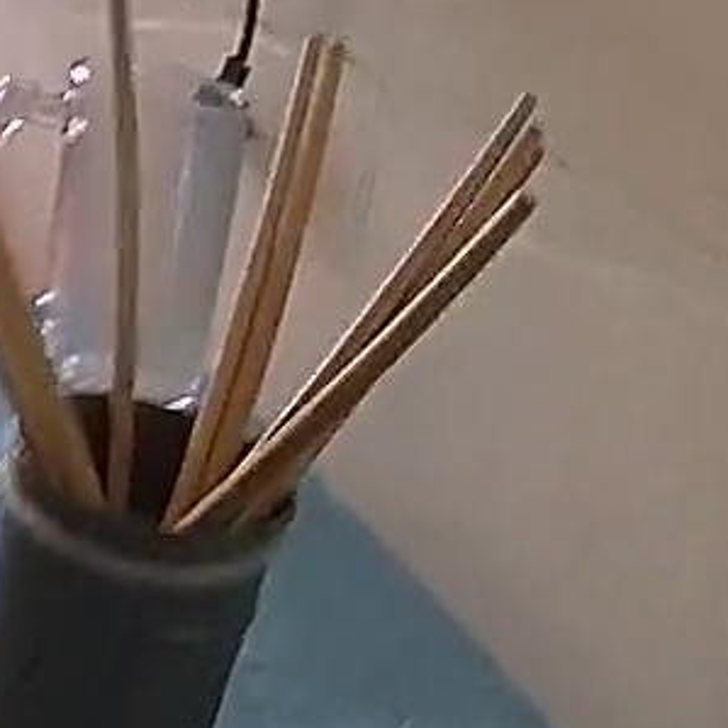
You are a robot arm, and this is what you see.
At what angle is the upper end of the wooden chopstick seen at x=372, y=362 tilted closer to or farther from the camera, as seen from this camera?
5 degrees farther.

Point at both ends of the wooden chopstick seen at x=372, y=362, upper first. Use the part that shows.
x=529, y=188 and x=205, y=530

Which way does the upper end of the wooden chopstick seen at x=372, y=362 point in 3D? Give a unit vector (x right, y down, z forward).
x=0.72, y=-0.69, z=0.08

